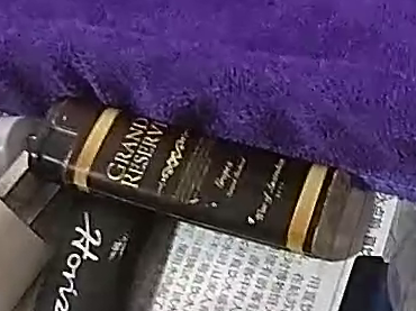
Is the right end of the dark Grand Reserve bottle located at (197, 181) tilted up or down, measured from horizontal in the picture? Down
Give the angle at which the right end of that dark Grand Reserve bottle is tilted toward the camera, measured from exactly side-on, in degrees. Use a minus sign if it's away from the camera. 20
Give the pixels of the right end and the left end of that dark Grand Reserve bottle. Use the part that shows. (367, 227) and (30, 127)
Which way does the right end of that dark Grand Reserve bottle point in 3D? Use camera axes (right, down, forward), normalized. x=0.91, y=0.25, z=-0.32
